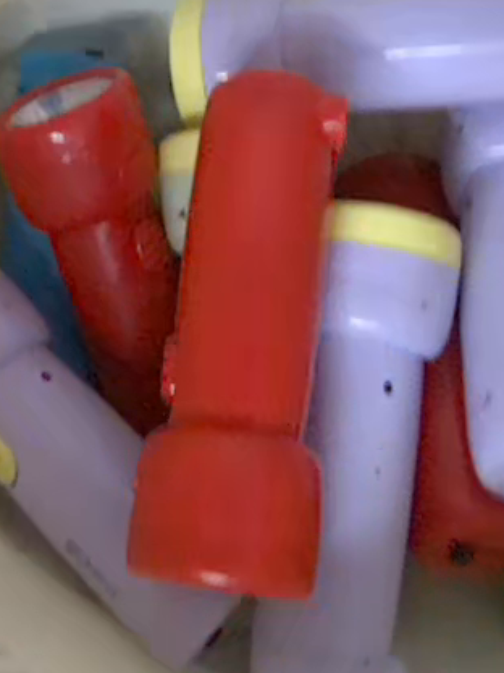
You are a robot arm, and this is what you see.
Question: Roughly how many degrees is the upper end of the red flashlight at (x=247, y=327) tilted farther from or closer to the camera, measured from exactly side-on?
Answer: Farther by 16 degrees.

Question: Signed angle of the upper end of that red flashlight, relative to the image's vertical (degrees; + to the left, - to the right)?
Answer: -6

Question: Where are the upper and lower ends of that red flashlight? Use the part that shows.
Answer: (x=275, y=71) and (x=217, y=591)

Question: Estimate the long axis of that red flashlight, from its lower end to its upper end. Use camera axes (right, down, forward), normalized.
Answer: (0.12, -0.96, 0.25)

